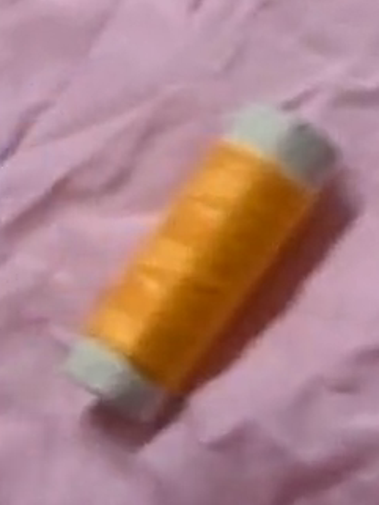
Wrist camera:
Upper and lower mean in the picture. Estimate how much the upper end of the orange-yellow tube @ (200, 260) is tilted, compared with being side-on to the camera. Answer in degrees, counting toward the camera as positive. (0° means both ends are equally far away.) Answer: -11
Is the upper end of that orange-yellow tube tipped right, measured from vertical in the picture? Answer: Yep.
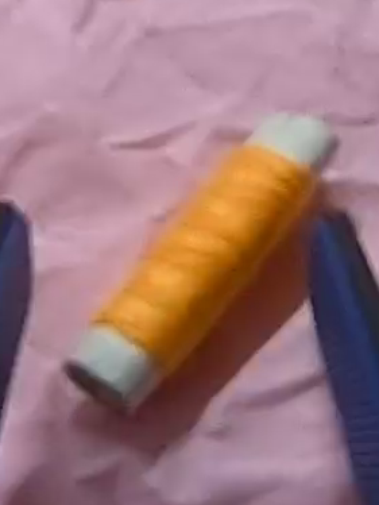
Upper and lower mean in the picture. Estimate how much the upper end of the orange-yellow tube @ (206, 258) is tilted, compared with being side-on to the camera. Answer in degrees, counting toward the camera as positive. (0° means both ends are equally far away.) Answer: -22
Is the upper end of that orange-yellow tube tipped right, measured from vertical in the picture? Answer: Yep.
